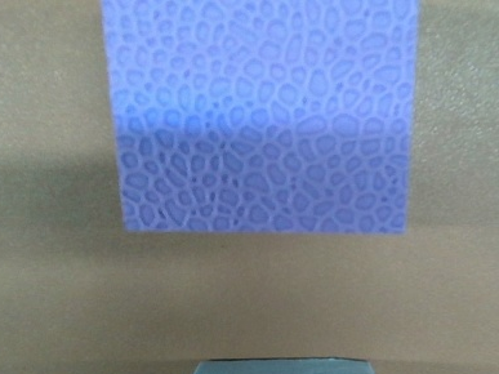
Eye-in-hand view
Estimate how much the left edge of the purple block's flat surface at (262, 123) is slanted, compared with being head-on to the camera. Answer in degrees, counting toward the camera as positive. -6
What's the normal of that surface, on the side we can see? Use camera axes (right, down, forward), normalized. (-0.13, 0.07, -0.99)
